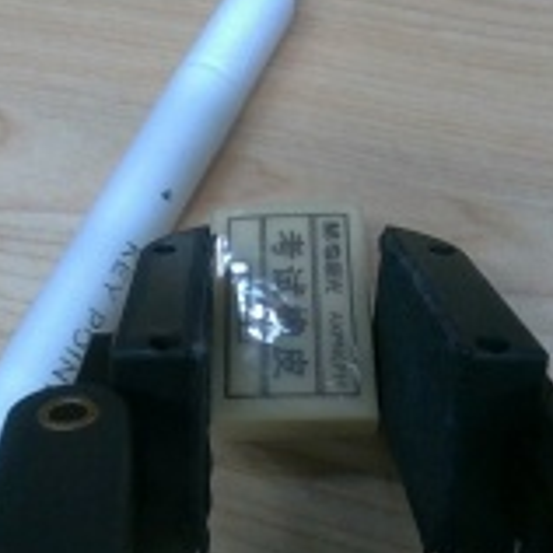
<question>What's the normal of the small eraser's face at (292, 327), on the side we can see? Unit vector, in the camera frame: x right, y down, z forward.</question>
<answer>(0.02, -0.40, -0.92)</answer>
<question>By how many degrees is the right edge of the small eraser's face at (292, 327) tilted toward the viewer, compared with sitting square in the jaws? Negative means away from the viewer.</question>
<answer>3</answer>
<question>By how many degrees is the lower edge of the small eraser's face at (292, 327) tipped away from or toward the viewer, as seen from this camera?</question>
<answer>20 degrees toward</answer>
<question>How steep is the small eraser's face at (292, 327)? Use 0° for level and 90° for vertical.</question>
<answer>4 degrees</answer>
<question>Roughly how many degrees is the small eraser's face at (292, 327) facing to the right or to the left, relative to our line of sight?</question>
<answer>2 degrees right</answer>
